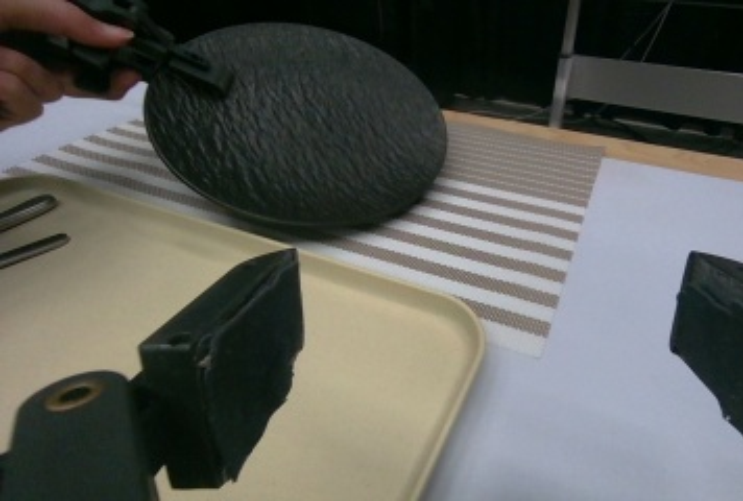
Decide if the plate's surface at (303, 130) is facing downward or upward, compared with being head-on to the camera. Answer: Up.
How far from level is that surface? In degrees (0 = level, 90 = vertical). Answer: 25°.
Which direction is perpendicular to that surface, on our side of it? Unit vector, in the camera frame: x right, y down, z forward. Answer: x=0.10, y=-0.50, z=-0.86
